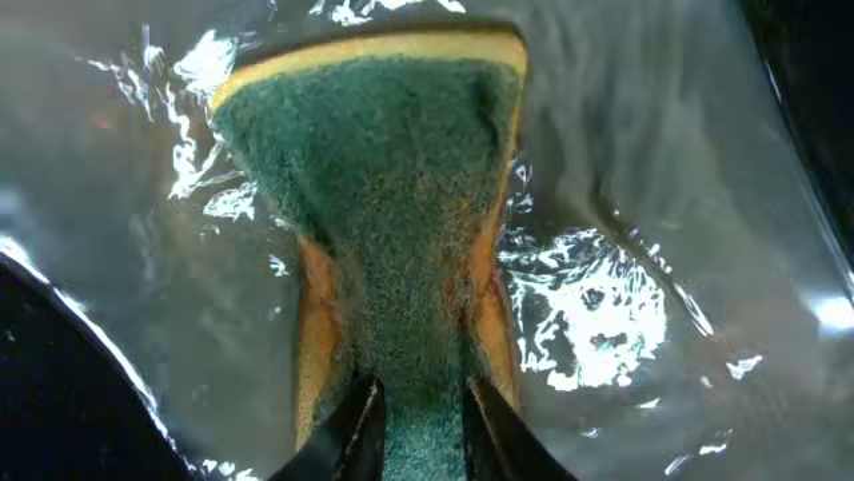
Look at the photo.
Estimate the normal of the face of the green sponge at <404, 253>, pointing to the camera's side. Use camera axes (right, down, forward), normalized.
[-0.05, 0.05, -1.00]
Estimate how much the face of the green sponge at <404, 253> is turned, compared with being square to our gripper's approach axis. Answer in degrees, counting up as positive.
22
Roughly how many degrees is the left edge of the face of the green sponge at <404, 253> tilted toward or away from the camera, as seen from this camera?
away by 6°
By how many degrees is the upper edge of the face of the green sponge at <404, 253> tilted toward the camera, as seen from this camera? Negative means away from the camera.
5
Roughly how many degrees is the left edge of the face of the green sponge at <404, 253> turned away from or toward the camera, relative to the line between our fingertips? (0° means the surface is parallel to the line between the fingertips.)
away by 3°
